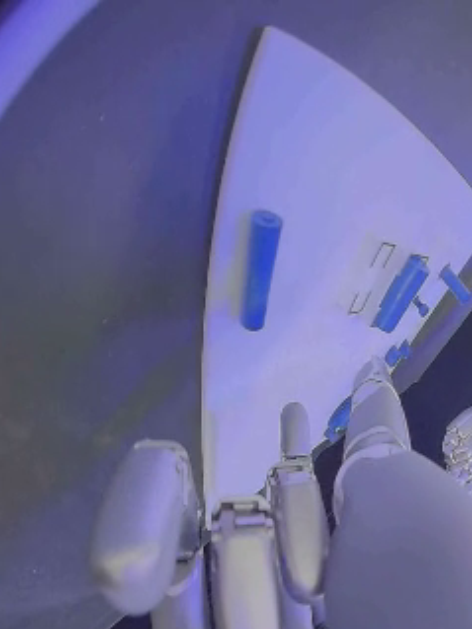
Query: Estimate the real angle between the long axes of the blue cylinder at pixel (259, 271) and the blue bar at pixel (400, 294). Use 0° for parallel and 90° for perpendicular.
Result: 5 degrees
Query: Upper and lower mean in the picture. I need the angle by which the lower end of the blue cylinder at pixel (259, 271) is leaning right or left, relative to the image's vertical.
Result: 9 degrees left
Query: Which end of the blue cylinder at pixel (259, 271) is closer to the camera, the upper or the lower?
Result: the upper end
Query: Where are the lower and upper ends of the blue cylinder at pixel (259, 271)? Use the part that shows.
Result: (252, 330) and (269, 211)
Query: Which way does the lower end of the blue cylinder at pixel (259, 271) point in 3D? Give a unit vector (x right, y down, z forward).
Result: x=-0.06, y=0.78, z=0.62
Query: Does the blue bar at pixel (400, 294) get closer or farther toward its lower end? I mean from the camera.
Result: farther
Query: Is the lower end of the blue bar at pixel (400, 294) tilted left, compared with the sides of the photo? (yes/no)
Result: yes
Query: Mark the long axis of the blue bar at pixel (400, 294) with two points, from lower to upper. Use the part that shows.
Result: (379, 330) and (422, 258)
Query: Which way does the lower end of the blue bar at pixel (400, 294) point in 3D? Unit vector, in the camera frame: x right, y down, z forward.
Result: x=-0.15, y=0.79, z=0.60
